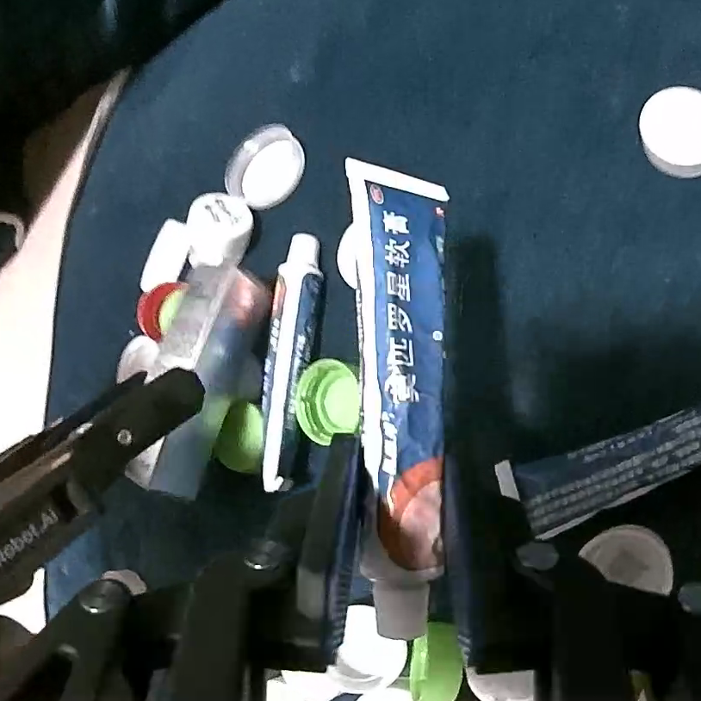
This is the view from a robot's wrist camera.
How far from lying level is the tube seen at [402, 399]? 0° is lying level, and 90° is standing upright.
0°

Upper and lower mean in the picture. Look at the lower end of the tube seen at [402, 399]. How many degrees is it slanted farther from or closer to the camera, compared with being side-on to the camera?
closer by 10°

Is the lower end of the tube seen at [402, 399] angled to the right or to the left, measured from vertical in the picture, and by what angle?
0°

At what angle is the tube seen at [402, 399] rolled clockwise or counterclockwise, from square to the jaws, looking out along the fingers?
0°

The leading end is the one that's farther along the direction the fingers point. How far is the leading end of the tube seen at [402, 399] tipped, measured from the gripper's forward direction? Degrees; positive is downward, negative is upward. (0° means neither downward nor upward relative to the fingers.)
-61

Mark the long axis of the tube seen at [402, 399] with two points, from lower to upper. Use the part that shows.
[403, 639] and [401, 157]

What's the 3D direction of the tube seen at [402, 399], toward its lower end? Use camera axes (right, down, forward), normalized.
[-0.02, 0.97, -0.22]

